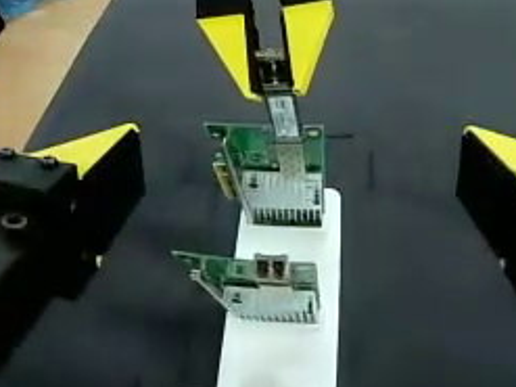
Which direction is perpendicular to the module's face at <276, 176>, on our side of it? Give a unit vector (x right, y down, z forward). [-0.13, 0.87, -0.47]
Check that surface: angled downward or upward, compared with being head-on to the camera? downward
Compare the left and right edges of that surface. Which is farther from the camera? the left edge
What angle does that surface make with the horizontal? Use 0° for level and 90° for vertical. 86 degrees
